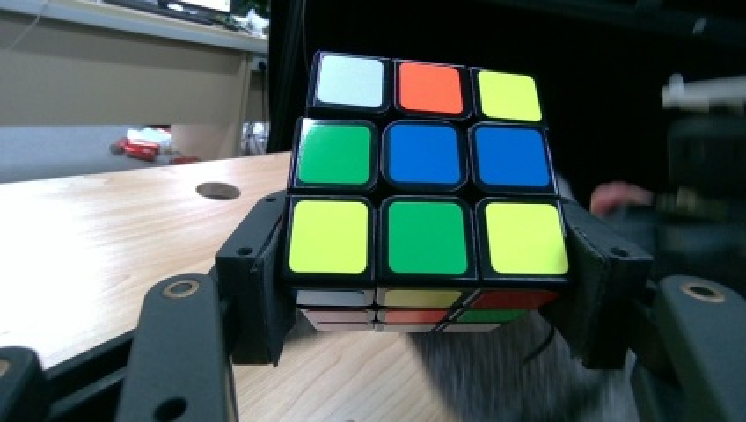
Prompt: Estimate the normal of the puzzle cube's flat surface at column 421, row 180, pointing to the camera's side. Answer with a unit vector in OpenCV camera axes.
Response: (0.03, -0.38, -0.93)

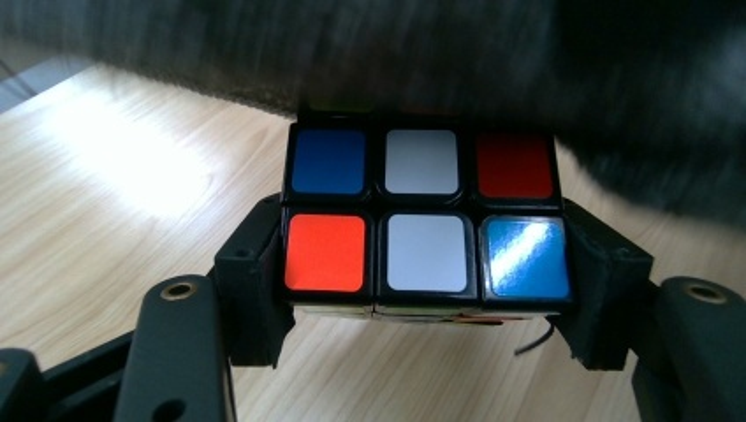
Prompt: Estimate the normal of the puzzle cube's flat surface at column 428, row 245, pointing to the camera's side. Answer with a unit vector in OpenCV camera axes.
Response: (-0.03, -0.28, -0.96)

